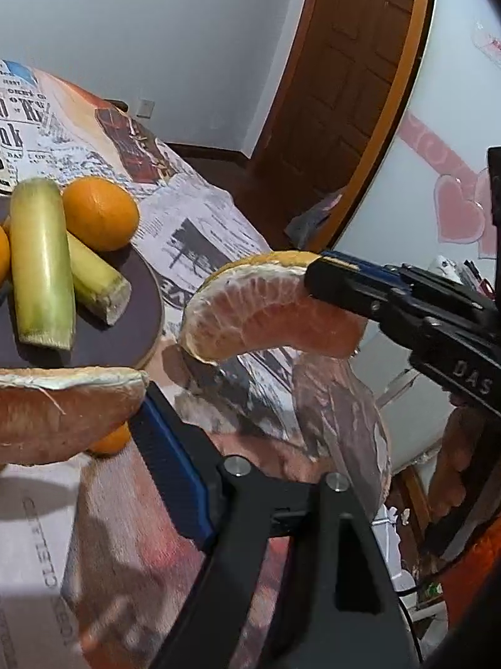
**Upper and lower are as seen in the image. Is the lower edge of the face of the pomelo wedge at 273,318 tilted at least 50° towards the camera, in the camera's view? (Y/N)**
N

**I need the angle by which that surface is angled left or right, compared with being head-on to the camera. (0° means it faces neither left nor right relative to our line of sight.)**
Left by 8°.

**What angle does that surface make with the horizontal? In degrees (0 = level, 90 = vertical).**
85°.

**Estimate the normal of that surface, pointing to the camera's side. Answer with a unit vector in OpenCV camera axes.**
[-0.17, 0.63, -0.76]

